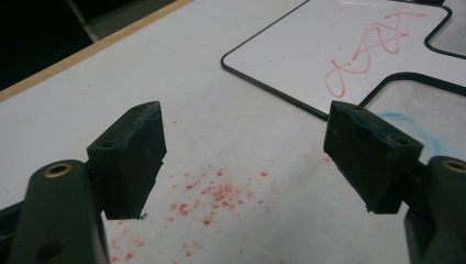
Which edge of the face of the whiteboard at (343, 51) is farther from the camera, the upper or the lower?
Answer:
upper
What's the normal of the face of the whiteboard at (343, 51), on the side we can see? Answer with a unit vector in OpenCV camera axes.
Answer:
(-0.21, -0.64, -0.74)
